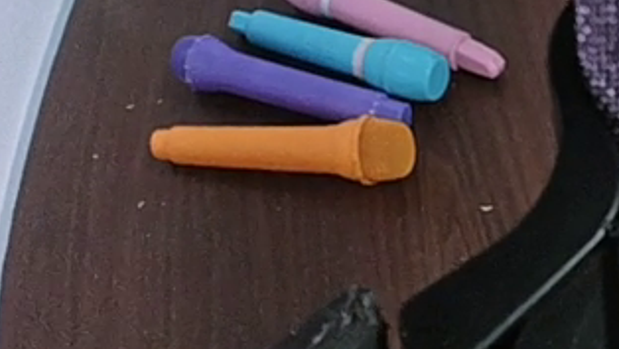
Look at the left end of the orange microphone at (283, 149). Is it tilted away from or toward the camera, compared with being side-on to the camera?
Away
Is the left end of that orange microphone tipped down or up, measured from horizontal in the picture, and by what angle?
1° up
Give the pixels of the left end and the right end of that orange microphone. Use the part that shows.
(150, 144) and (415, 151)
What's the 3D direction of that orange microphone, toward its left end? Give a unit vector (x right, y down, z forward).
(-0.85, -0.01, 0.53)
